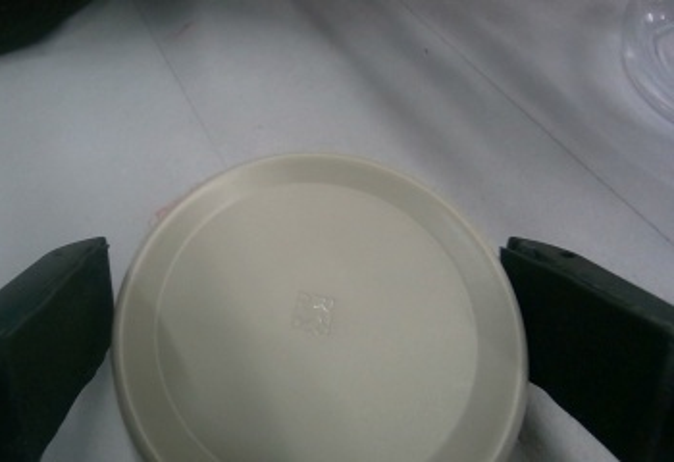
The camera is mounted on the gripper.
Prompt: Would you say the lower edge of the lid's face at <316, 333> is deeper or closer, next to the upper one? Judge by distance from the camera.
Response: closer

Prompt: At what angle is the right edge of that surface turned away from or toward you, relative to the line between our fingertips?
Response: 3° toward me

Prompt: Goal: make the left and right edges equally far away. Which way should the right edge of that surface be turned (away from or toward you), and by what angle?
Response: turn it 4° toward me

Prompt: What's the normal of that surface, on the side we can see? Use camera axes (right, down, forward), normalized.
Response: (0.11, -0.49, -0.86)

